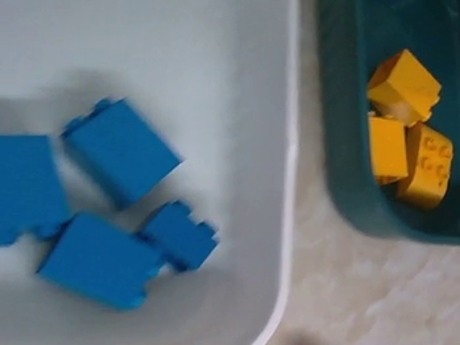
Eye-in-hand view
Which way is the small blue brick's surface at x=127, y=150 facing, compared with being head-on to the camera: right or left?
right

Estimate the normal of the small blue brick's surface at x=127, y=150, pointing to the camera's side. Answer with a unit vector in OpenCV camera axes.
(0.35, -0.21, -0.91)

